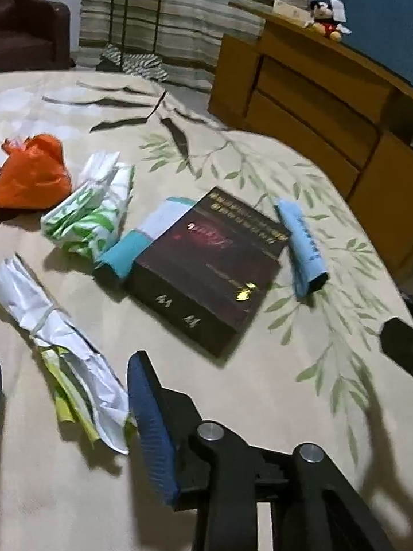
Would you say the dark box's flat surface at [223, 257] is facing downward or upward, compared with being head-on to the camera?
up
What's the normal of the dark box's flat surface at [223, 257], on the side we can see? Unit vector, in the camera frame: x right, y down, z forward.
(0.33, -0.63, -0.70)
